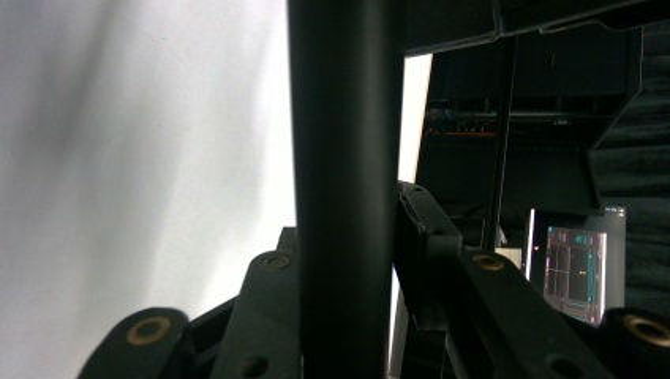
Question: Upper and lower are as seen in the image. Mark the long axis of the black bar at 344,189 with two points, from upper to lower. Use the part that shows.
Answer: 347,0 and 341,378

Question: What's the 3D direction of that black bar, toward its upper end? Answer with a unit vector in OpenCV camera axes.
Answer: [0.01, -0.96, -0.27]

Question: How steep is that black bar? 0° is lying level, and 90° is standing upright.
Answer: 2°

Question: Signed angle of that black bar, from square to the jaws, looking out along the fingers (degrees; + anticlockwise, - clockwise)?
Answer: 0

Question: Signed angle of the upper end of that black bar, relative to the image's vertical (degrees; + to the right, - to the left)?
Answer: 1

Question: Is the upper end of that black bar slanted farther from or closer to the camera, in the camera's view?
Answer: closer

